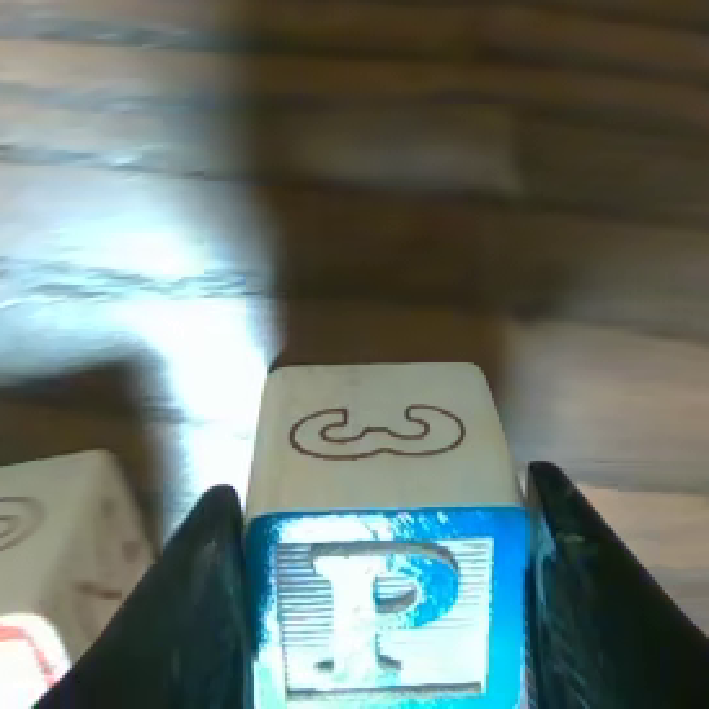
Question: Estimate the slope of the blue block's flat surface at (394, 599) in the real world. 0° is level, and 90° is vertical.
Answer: 5°

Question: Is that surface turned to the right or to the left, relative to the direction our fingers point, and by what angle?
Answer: 3° to the right

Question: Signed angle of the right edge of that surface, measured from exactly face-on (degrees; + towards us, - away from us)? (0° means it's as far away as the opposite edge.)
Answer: -5

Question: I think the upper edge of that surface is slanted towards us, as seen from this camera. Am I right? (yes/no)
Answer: yes

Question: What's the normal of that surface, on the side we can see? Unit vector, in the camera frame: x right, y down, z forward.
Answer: (0.03, 0.40, -0.92)

